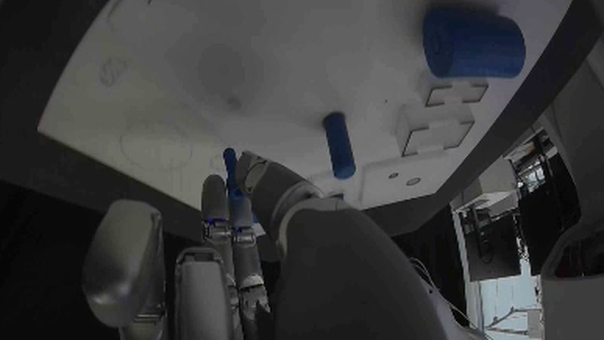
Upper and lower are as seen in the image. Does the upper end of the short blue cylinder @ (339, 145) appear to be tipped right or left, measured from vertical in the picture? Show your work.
Ends: upper (331, 112); lower (346, 178)
Result: left
